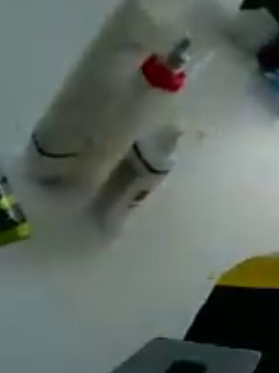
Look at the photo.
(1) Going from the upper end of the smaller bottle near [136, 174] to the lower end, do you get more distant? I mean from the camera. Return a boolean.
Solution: true
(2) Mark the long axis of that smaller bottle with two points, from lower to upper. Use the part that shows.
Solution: [95, 222] and [178, 128]
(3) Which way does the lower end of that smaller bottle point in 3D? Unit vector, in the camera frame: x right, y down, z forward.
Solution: (-0.57, 0.60, 0.56)
